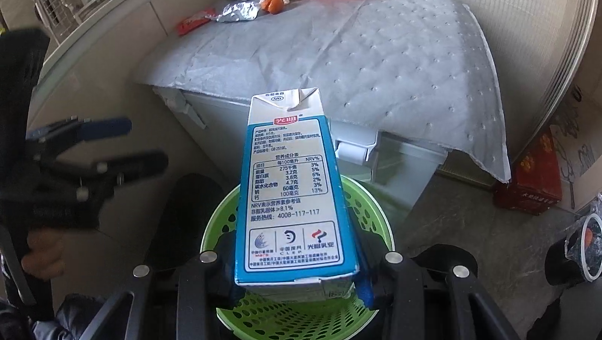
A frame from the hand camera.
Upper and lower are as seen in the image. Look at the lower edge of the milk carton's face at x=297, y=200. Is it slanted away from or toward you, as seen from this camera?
toward

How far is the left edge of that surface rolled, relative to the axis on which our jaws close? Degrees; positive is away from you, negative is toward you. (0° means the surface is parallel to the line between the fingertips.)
6

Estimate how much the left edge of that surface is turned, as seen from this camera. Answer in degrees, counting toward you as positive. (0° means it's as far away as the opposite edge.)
-8

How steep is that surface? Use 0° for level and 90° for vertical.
10°

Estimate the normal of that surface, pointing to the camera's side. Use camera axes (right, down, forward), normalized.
x=-0.11, y=-0.62, z=-0.78

